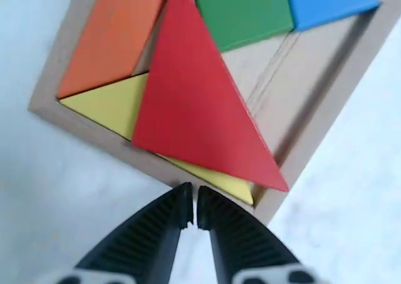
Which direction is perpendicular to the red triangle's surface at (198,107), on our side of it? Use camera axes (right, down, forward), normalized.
x=-0.10, y=0.15, z=-0.98
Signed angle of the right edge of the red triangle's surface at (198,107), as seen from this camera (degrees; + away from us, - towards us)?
-6
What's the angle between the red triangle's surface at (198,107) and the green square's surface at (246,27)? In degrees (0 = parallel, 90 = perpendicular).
1 degree
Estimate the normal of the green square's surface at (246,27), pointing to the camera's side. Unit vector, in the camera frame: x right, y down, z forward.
x=-0.09, y=0.16, z=-0.98
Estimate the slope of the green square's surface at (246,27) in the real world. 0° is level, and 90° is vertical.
2 degrees
